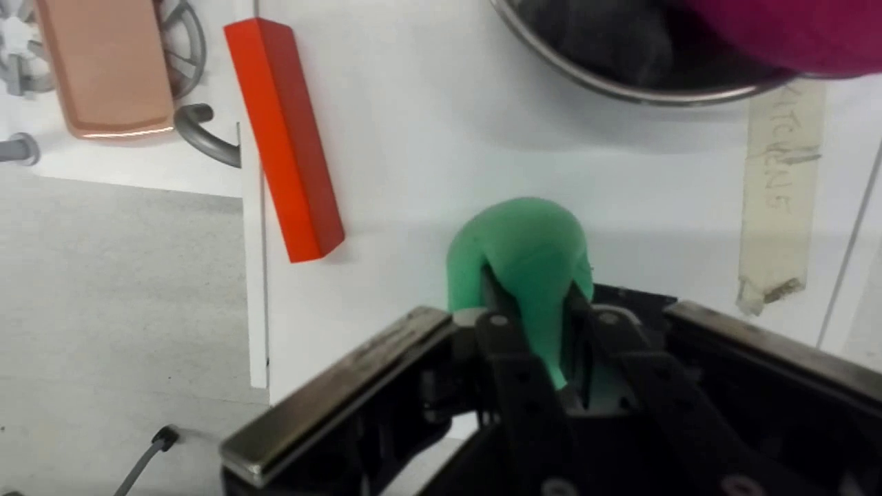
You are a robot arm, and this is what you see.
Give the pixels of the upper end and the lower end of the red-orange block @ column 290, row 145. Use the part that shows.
column 259, row 18 and column 317, row 258

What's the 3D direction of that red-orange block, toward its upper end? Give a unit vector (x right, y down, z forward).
[-0.17, -0.96, -0.23]

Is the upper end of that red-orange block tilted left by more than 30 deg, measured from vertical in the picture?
No

